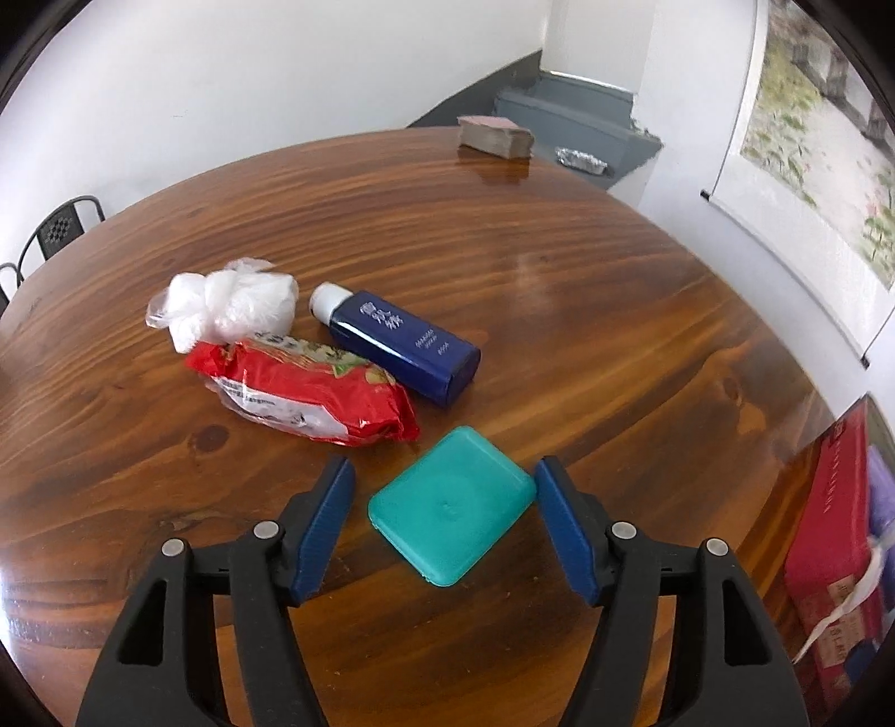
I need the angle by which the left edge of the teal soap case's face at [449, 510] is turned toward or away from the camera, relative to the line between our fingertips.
3° toward the camera
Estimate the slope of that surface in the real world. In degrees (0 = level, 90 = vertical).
2°
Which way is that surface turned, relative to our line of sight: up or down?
Up
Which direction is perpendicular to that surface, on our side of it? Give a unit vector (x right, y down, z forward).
[0.08, -0.61, -0.78]
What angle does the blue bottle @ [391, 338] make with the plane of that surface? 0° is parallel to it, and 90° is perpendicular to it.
1°
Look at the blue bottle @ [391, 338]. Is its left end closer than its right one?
No
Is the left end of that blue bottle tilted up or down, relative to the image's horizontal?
Up
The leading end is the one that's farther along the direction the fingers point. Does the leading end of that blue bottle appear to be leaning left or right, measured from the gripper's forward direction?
Left
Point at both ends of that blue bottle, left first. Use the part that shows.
[312, 292] and [469, 384]
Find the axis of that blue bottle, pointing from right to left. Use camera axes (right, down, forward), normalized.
[-0.82, -0.47, 0.31]
